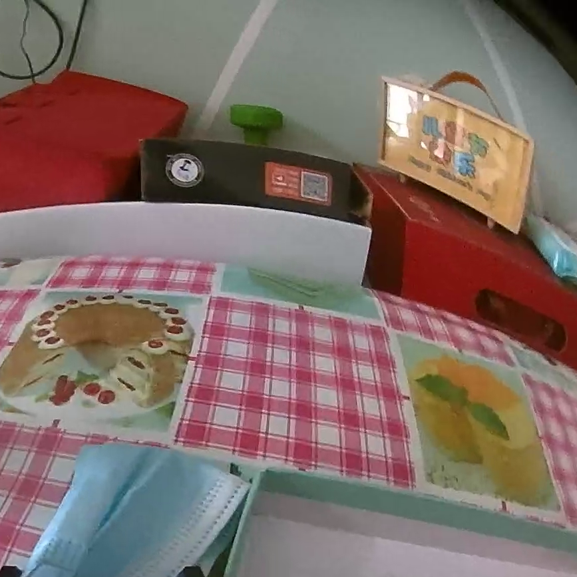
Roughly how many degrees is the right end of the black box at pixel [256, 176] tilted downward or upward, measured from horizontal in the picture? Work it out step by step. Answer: Ends: right [369, 200]; left [141, 169]
Result: Downward by 8 degrees
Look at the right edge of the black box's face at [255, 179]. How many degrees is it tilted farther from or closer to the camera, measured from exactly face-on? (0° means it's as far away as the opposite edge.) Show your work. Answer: Normal (right, down, forward): [0.18, 0.17, -0.97]
Result: Farther from the camera by 7 degrees
